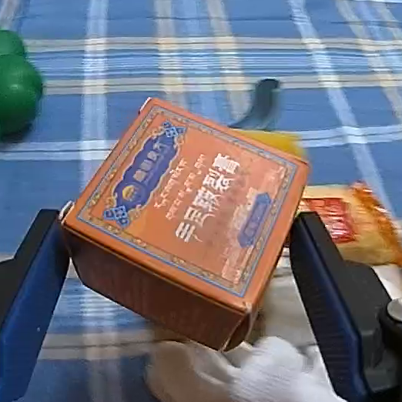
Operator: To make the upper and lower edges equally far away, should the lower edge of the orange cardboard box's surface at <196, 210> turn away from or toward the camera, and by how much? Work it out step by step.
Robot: Normal (right, down, forward): x=0.12, y=-0.48, z=-0.87
Result: turn it 28° away from the camera
